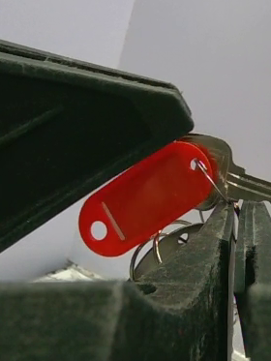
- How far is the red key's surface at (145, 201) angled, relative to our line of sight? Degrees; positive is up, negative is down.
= -12
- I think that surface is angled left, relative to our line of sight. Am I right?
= Yes.
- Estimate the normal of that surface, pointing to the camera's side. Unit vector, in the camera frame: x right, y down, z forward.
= [-0.22, 0.16, -0.96]
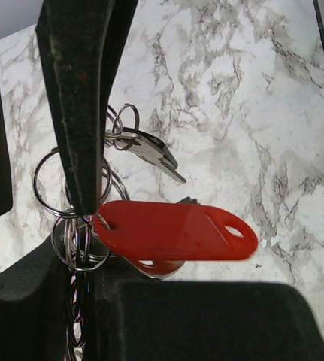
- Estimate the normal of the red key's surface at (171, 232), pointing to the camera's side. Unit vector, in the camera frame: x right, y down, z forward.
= [0.14, -0.77, -0.62]
